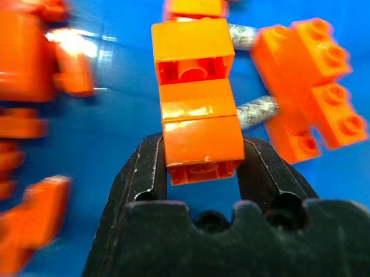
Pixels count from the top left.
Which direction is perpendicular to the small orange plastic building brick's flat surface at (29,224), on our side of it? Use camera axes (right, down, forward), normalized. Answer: (0.06, -0.03, -1.00)
